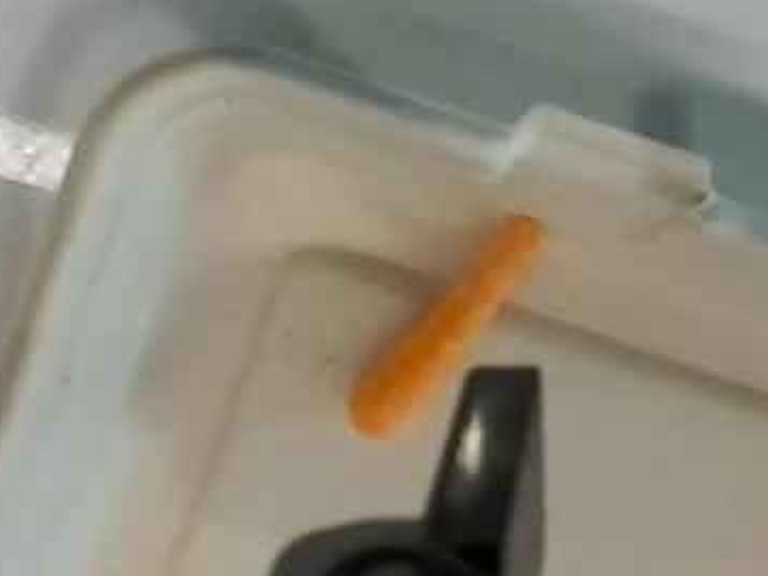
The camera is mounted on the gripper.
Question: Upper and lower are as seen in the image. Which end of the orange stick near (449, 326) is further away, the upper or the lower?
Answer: Lower

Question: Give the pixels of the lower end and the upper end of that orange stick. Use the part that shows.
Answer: (358, 431) and (538, 222)

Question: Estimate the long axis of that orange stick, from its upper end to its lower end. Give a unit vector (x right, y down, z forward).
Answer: [-0.63, 0.75, 0.18]

